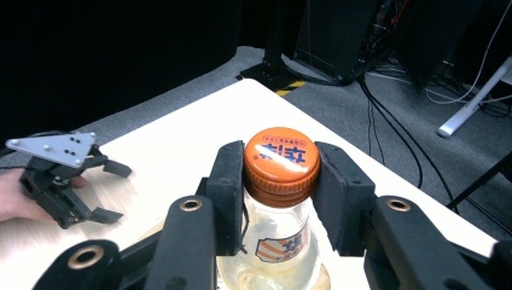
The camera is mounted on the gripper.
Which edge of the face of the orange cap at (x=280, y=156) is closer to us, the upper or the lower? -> lower
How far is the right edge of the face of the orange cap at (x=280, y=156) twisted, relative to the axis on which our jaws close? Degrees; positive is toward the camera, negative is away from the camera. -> -1
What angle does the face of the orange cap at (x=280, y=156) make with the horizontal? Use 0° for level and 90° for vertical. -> 3 degrees
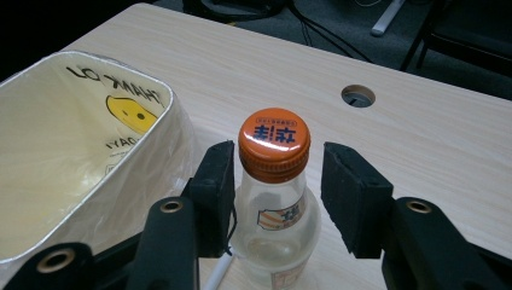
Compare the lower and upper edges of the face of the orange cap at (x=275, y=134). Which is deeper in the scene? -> upper
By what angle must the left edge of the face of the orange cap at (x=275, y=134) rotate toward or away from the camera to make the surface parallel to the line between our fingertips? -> turn it toward the camera by 2 degrees
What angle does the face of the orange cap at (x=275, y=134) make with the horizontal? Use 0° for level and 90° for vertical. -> 3 degrees
